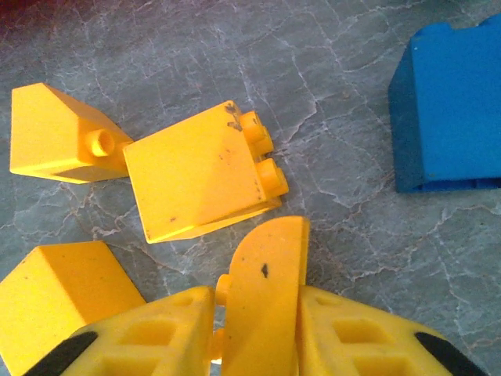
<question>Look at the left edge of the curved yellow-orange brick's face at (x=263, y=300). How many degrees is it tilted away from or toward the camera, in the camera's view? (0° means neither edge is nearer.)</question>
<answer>4° away</answer>
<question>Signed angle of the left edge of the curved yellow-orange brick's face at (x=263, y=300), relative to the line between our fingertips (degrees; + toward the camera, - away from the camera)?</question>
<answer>-5</answer>
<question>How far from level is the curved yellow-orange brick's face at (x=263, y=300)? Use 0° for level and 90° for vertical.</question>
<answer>12°</answer>
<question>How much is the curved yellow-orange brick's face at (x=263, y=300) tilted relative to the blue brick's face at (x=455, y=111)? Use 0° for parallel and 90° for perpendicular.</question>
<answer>13°</answer>
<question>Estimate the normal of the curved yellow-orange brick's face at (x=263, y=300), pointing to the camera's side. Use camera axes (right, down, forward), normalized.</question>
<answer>(-0.10, -0.25, -0.96)</answer>
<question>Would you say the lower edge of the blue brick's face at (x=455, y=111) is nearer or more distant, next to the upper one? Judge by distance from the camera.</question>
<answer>nearer</answer>
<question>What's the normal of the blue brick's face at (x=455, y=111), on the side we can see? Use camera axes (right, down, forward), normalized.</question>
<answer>(-0.28, -0.11, -0.95)</answer>
